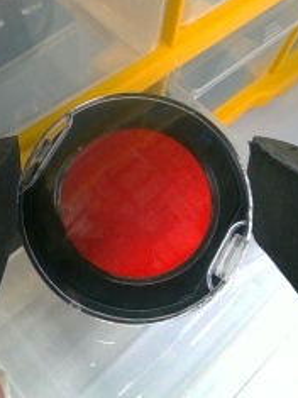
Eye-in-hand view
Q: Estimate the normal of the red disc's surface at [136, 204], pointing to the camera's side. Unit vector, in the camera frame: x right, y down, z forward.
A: (0.13, -0.15, -0.98)
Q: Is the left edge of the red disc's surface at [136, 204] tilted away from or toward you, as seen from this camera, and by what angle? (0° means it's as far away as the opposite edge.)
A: 6 degrees toward me
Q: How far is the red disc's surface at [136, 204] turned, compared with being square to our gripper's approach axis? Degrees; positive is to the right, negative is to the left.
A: 2
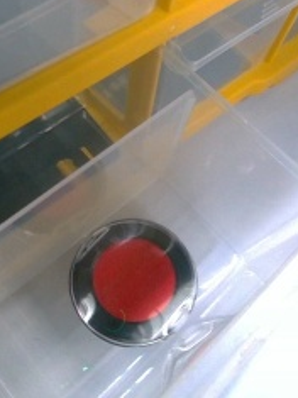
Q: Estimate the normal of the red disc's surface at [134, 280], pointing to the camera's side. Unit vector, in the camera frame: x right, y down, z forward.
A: (0.08, -0.43, -0.90)
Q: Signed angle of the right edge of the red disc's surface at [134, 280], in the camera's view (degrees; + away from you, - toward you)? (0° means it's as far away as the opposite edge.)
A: 2
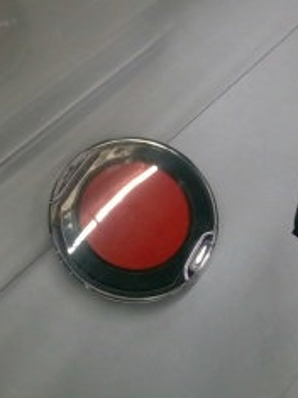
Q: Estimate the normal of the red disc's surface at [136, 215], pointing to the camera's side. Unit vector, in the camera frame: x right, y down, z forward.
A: (0.16, -0.27, -0.95)
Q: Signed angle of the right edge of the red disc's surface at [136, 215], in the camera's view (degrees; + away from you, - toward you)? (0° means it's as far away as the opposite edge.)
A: 8
